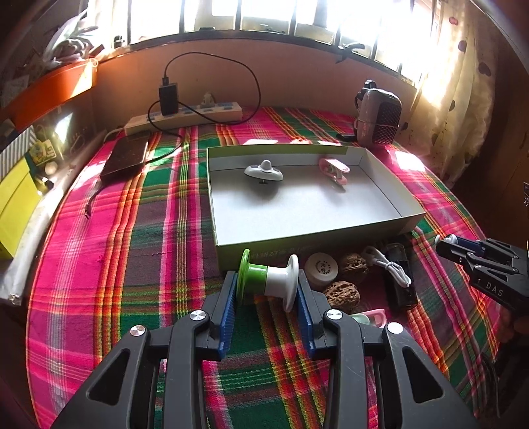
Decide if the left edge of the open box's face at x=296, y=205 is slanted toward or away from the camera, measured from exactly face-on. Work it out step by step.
Normal (right, down, forward): [0.10, -0.68, -0.72]
Result: toward
